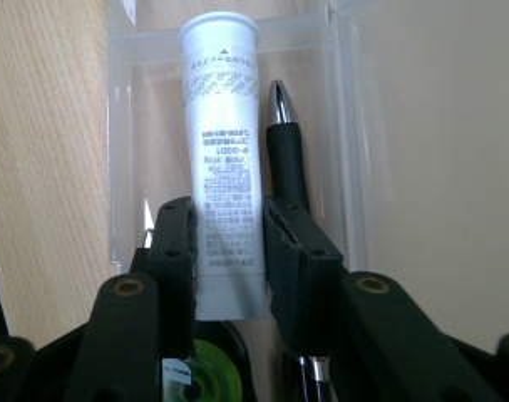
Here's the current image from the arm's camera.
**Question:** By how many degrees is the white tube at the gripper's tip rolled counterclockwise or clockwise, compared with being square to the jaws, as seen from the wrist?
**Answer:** 4° counterclockwise.

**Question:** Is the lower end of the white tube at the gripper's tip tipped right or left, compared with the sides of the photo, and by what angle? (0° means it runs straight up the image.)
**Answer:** 3° right.

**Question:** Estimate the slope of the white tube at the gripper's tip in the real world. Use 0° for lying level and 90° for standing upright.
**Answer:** 1°.

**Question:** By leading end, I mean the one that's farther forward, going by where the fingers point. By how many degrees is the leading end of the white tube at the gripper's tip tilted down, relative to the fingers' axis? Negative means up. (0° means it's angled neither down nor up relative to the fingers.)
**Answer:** -68

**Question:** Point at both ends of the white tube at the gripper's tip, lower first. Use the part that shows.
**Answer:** (235, 318) and (217, 13)

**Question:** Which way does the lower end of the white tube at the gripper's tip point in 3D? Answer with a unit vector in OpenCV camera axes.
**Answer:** x=0.06, y=1.00, z=-0.07

